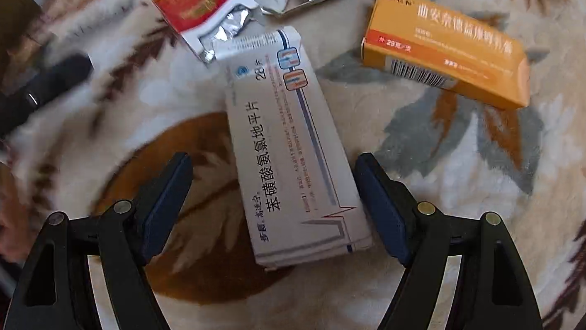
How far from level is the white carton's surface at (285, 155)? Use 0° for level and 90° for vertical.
3°

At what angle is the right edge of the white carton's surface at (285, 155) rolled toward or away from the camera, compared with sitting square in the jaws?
11° toward

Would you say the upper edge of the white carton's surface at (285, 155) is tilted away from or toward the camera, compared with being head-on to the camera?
Away

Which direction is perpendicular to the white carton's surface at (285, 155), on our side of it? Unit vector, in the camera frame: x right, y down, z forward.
x=-0.11, y=-0.22, z=-0.97

